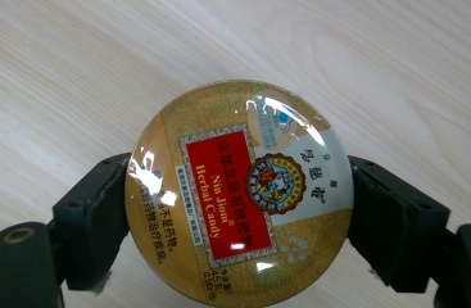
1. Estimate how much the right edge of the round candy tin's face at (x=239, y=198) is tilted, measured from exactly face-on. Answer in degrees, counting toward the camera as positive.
-5
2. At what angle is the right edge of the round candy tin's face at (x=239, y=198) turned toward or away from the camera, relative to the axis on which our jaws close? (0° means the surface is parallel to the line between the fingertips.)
Toward by 1°.
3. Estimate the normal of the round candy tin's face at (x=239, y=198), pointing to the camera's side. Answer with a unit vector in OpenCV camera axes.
(0.08, -0.05, -1.00)
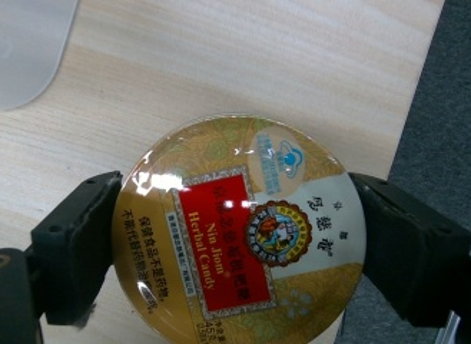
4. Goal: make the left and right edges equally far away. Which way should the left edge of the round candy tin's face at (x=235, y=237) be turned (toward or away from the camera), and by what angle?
Turn it away from the camera by 6°.
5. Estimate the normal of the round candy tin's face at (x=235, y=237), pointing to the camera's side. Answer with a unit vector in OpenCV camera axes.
(0.10, 0.06, -0.99)
